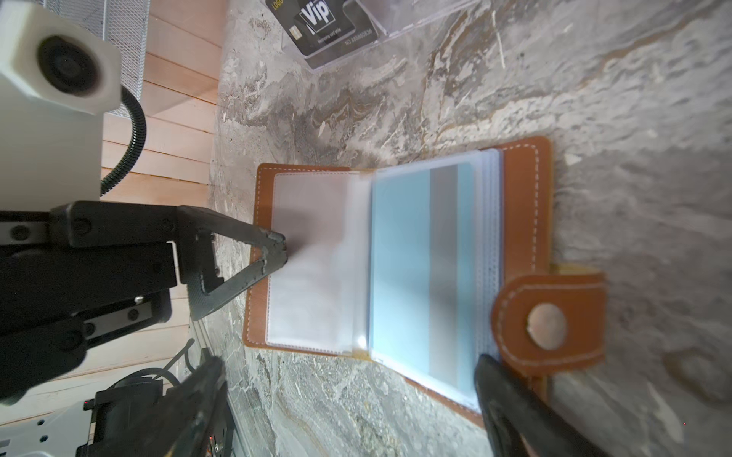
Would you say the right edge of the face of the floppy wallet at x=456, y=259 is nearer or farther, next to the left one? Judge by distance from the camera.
Nearer
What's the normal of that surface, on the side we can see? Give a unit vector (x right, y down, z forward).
[-0.66, -0.02, -0.75]
